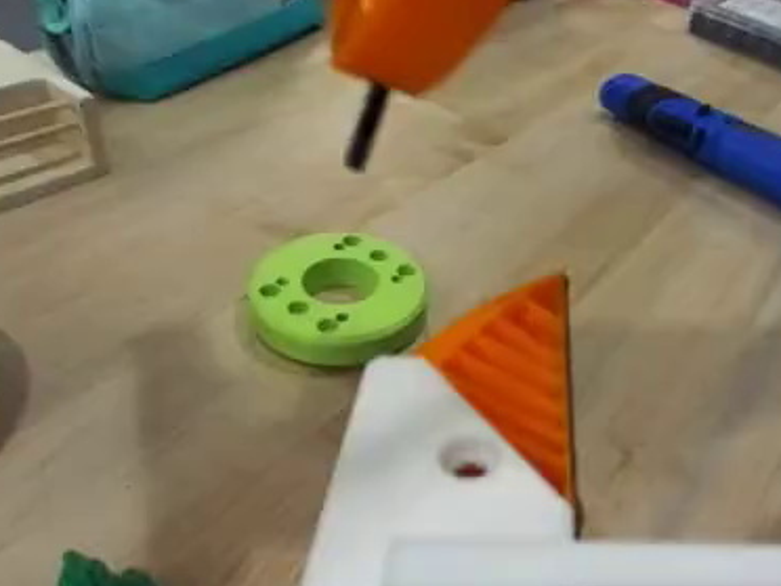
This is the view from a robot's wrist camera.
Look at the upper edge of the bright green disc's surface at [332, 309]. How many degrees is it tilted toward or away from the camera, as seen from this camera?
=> 48° away.
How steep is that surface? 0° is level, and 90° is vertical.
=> 0°.
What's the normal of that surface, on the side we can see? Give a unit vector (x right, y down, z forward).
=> [0.02, -0.76, -0.65]
